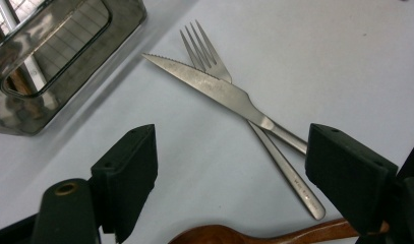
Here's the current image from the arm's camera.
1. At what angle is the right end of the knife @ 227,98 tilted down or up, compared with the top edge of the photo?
32 degrees down.
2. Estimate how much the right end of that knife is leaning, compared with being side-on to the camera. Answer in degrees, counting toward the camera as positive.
1
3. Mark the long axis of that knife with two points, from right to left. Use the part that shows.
309,148 and 145,47
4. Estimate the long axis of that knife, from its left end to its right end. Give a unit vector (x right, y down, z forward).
[0.85, 0.53, -0.04]
